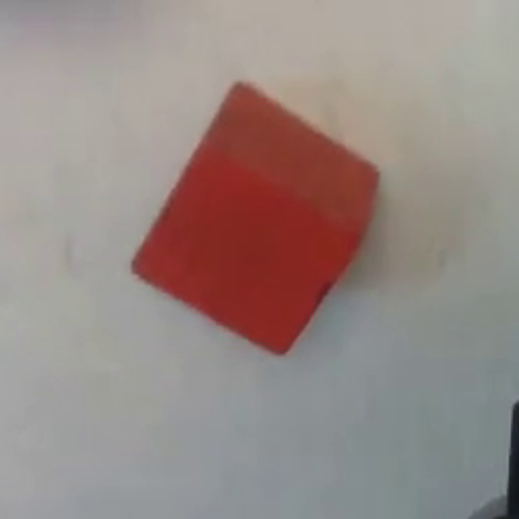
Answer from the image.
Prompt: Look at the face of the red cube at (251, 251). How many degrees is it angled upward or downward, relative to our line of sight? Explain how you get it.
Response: Normal (right, down, forward): (-0.17, 0.45, -0.88)
Result: 27 deg down

